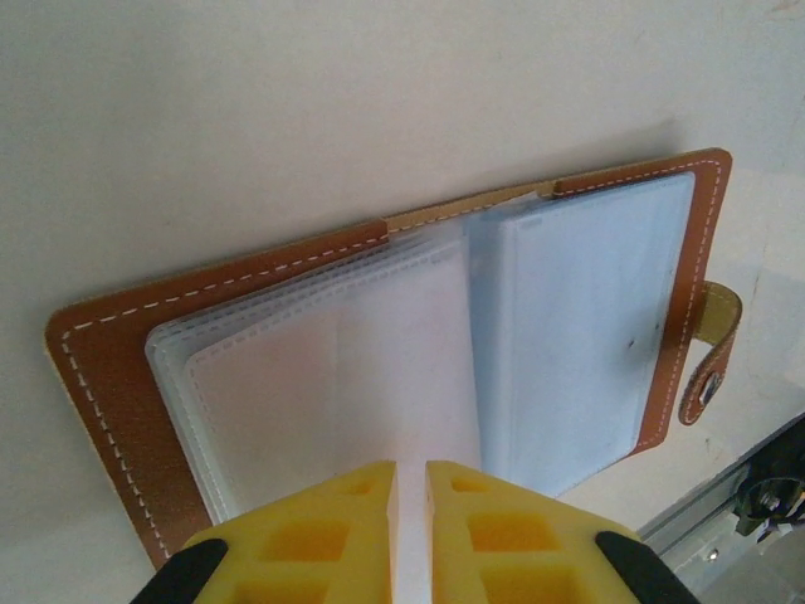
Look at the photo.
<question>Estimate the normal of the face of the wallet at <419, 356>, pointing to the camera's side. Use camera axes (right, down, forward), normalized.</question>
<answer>(0.50, 0.37, -0.78)</answer>
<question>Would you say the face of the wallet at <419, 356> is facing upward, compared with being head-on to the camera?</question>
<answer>no</answer>
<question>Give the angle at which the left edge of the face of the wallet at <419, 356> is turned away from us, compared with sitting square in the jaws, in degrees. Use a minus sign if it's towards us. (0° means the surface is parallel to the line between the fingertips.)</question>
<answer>-30</answer>
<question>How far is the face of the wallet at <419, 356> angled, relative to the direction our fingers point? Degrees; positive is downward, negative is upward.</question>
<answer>0</answer>
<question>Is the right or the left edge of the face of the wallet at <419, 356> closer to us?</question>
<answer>the left edge</answer>
